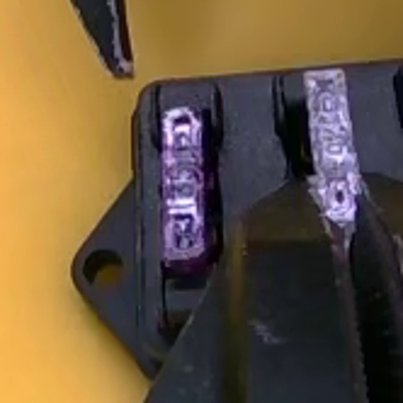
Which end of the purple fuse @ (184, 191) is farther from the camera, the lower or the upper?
upper

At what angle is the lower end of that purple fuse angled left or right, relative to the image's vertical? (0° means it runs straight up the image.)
2 degrees right

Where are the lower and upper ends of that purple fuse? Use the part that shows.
(187, 275) and (181, 107)

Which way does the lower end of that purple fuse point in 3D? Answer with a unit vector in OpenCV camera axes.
x=0.04, y=0.90, z=-0.44

